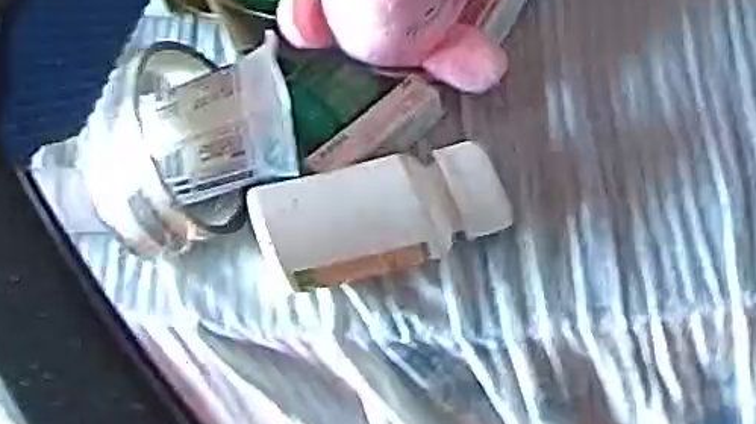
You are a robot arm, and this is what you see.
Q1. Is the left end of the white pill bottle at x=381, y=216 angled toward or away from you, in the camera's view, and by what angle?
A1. Toward by 5 degrees.

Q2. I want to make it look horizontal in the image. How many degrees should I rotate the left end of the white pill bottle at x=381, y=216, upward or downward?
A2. Turn it up by 17 degrees.

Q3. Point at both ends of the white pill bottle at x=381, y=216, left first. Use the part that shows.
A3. x=259, y=249 and x=502, y=175

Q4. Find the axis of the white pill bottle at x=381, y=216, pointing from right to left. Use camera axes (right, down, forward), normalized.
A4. (-0.93, 0.35, -0.09)

